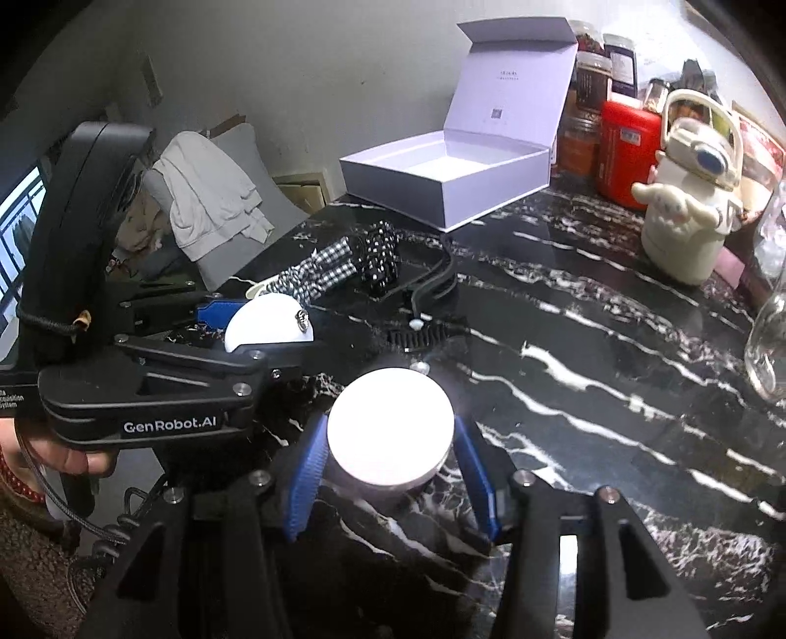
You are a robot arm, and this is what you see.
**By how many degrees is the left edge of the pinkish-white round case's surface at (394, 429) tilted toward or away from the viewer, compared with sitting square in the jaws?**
Away by 8°.

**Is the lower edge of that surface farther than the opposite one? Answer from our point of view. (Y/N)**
N

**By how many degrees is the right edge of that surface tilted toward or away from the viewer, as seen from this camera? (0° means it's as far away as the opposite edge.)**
Toward by 8°.

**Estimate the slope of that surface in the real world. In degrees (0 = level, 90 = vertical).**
5°.

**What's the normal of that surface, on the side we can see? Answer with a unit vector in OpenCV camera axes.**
[-0.13, -0.65, -0.75]

